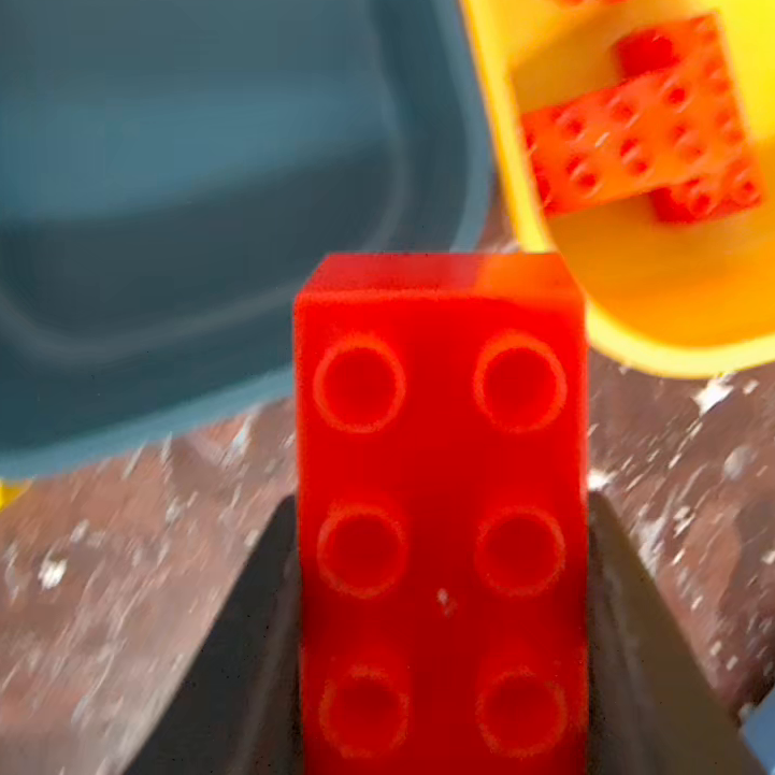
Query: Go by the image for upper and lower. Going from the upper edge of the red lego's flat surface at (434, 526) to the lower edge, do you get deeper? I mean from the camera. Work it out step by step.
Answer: Normal (right, down, forward): x=-0.08, y=0.33, z=-0.94
Result: Yes
